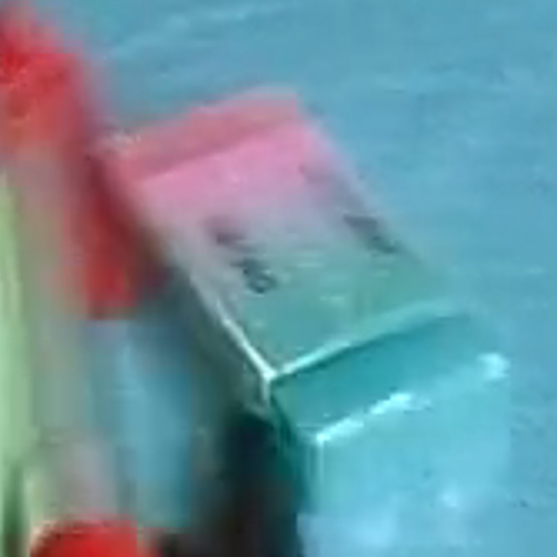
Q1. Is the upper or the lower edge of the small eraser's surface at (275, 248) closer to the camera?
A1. The lower edge

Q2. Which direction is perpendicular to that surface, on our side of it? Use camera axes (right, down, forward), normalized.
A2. [-0.09, -0.75, -0.66]

